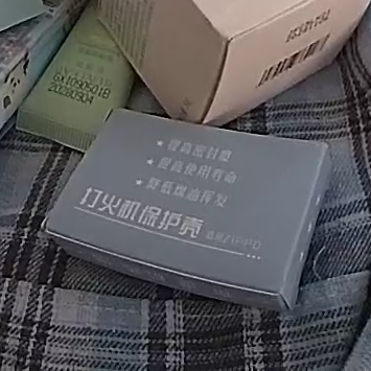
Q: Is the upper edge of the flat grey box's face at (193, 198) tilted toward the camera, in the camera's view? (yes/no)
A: no
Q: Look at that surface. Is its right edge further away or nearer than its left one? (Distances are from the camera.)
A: nearer
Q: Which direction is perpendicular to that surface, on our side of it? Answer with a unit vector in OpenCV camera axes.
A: [-0.18, -0.46, -0.87]
